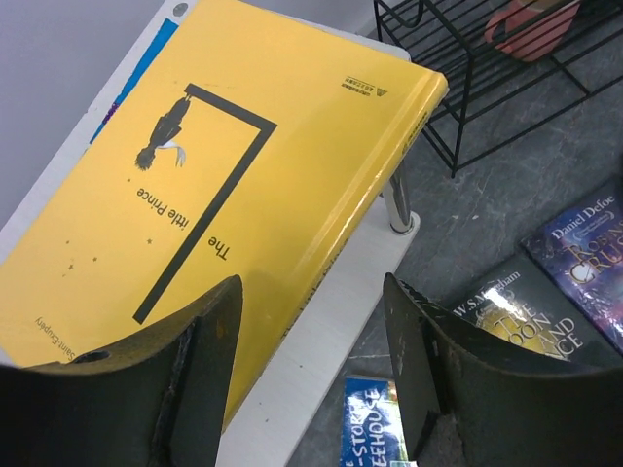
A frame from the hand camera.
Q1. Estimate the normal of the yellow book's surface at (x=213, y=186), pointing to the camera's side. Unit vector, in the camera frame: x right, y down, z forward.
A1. x=-0.25, y=-0.28, z=-0.93

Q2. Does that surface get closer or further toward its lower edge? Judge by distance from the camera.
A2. Closer

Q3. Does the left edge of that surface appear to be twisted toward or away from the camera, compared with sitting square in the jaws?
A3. Away from the camera

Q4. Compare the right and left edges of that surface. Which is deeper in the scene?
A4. The left edge

